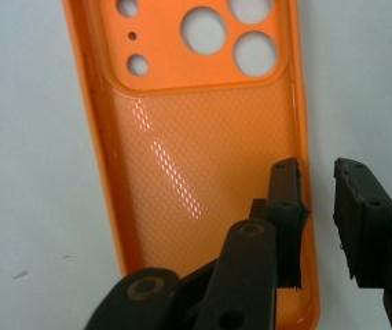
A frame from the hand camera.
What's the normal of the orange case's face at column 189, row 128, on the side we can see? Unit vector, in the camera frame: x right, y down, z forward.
(-0.21, 0.17, -0.96)

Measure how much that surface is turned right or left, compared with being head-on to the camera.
13° left

